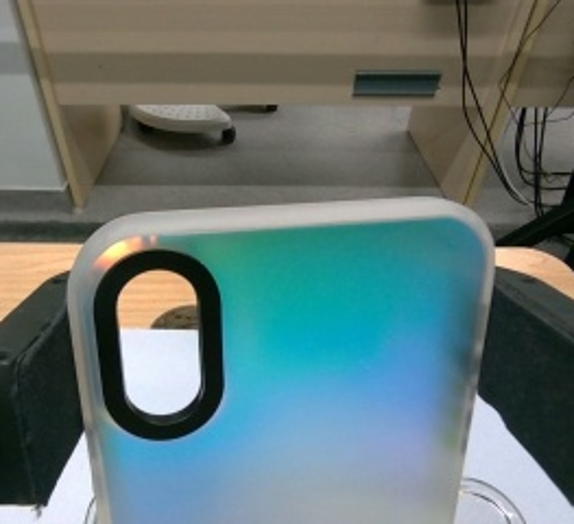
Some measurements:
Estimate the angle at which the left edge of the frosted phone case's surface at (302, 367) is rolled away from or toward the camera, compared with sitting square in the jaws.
5° toward
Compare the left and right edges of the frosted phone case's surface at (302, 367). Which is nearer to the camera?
left
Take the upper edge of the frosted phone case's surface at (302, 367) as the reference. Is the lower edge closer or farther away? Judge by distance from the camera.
farther away
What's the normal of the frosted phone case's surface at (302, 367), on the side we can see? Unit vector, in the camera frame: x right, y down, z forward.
(0.18, 0.30, -0.94)
